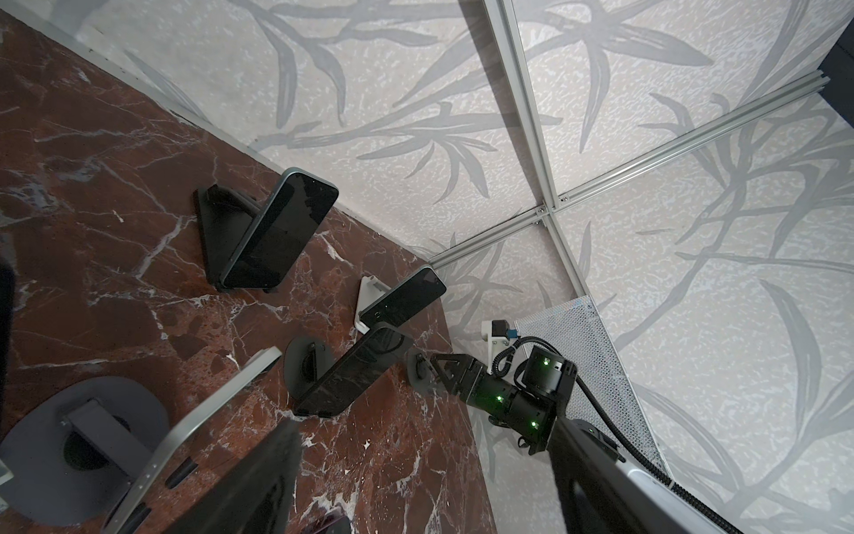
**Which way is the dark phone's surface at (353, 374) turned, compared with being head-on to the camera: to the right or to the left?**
Right

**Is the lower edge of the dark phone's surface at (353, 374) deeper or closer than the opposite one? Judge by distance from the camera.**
Deeper

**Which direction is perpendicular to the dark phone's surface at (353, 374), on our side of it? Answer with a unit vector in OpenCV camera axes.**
[0.44, 0.61, -0.66]

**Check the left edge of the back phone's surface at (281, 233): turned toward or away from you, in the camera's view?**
Toward

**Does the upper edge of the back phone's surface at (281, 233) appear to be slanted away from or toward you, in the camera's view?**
Toward

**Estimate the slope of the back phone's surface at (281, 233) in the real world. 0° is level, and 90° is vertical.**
65°

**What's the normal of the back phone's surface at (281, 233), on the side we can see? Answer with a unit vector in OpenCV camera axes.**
[0.64, 0.68, -0.36]

